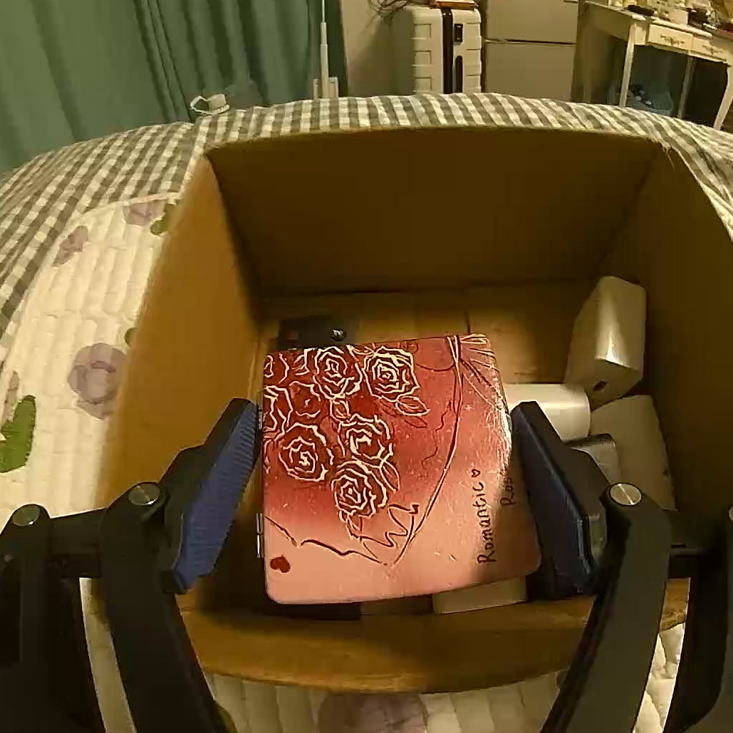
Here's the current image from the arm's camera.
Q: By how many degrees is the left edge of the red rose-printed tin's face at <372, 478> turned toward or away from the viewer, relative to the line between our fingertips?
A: away by 1 deg
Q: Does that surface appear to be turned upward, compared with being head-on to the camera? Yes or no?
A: yes
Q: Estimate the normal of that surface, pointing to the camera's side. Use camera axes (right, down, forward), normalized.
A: x=-0.03, y=-0.46, z=-0.89
